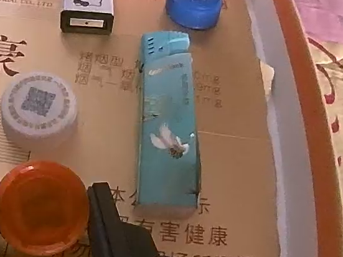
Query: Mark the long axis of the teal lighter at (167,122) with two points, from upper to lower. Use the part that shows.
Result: (164,31) and (165,214)
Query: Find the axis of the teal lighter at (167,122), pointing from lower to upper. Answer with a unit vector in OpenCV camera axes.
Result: (-0.01, -0.87, 0.49)
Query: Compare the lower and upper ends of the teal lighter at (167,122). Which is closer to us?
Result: The lower end
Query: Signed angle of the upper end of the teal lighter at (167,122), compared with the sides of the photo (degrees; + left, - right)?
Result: 0
